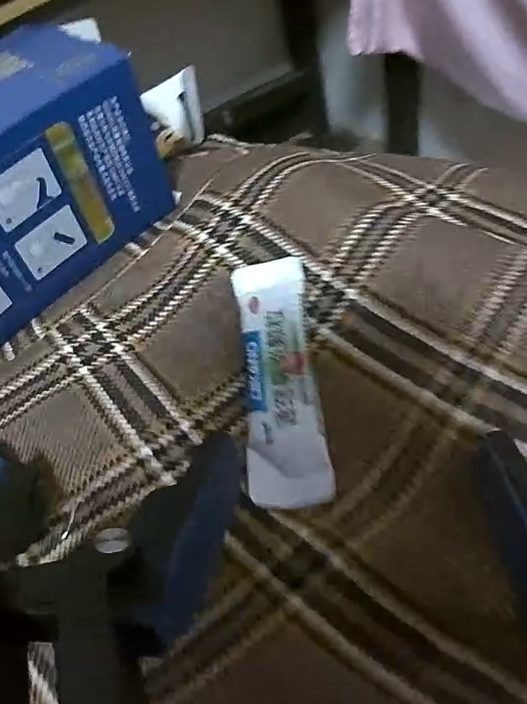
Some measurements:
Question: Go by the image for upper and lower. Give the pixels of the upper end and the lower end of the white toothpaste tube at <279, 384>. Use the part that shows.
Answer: <264, 259> and <296, 509>

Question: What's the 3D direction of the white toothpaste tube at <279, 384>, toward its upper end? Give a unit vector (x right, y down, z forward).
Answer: x=-0.09, y=-0.86, z=0.50

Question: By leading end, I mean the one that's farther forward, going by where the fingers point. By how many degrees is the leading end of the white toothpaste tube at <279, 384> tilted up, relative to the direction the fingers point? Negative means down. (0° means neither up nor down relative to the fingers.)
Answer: 41

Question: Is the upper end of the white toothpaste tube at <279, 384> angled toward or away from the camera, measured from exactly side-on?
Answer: Away from the camera

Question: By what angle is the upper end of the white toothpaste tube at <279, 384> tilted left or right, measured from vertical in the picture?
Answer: 7 deg left

